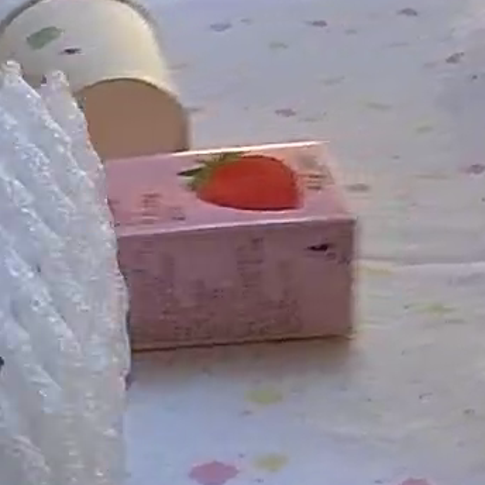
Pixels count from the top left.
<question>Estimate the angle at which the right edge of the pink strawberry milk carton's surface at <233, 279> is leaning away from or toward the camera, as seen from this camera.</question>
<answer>away from the camera by 5 degrees</answer>
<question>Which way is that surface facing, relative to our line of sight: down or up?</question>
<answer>down</answer>
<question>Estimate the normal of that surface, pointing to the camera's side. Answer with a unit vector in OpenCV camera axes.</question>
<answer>x=0.09, y=0.50, z=-0.86</answer>
